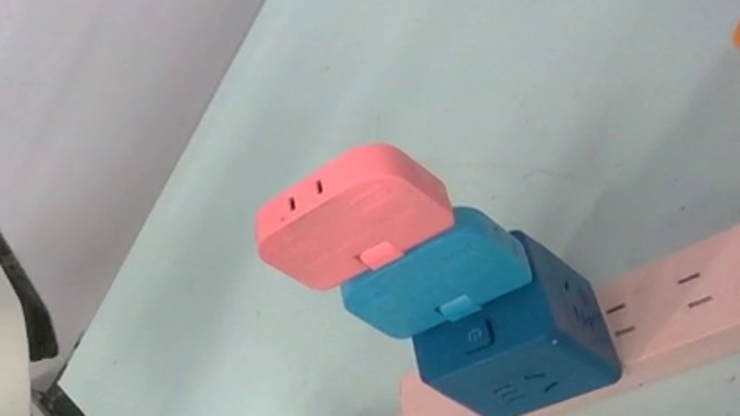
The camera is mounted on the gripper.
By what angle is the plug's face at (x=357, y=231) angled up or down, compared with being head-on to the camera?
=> 52° down
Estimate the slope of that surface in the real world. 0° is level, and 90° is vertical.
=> 88°
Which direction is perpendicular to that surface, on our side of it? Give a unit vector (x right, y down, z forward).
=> [0.20, 0.76, -0.62]
